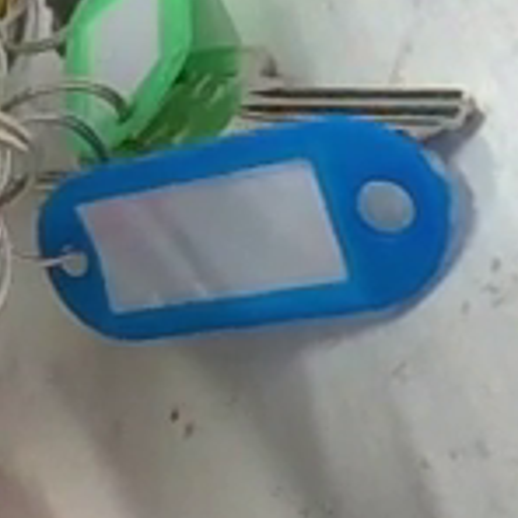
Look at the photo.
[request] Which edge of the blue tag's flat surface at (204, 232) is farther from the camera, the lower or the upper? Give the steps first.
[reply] Normal (right, down, forward): (-0.52, 0.37, -0.77)
Result: Lower.
